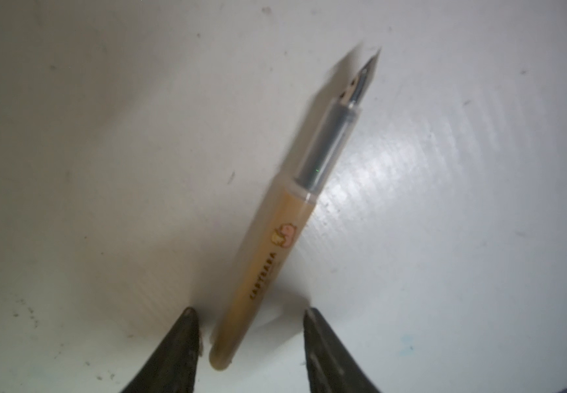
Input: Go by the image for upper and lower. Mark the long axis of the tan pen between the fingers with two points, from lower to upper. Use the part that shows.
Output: [212, 365] and [374, 50]
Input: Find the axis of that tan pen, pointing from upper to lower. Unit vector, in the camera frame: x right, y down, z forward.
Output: x=-0.46, y=0.87, z=0.17
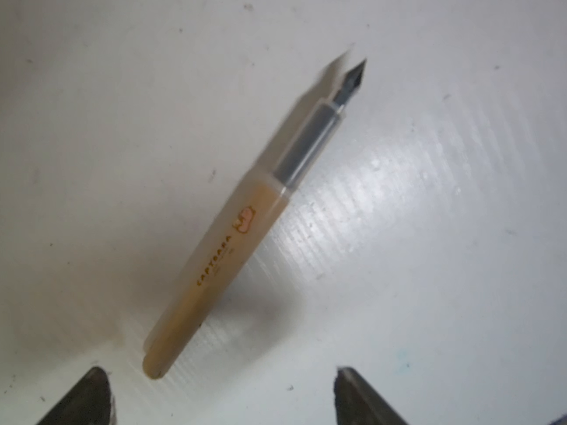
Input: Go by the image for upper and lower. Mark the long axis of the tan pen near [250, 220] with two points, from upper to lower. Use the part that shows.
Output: [365, 60] and [141, 370]
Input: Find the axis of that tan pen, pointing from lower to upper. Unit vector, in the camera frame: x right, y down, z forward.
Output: x=0.61, y=-0.78, z=-0.08
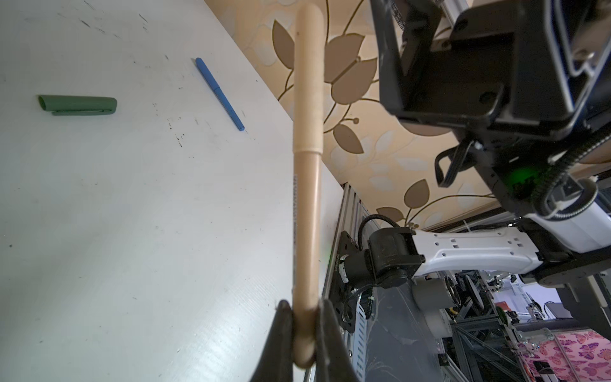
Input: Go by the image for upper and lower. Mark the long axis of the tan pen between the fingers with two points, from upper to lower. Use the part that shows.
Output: [310, 3] and [304, 367]
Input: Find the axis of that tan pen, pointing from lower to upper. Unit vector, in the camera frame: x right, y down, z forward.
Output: x=0.02, y=-1.00, z=0.00
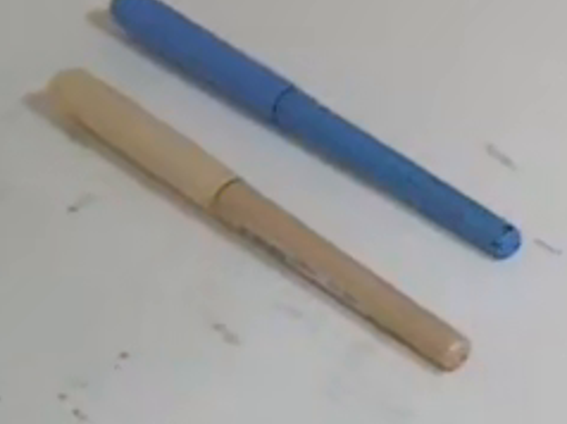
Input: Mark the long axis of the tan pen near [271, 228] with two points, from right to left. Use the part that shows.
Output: [464, 359] and [52, 79]
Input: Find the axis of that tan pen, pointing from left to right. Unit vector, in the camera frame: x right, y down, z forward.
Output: x=0.69, y=0.49, z=-0.53
